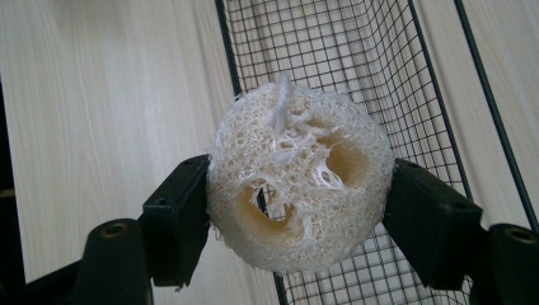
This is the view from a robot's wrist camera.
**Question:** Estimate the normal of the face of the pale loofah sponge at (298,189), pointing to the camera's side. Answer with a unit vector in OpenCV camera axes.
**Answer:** (0.01, 0.13, -0.99)

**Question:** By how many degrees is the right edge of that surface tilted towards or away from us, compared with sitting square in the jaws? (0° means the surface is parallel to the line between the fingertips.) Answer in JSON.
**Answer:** {"direction": "none", "degrees": 0}

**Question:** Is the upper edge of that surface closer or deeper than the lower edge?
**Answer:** closer

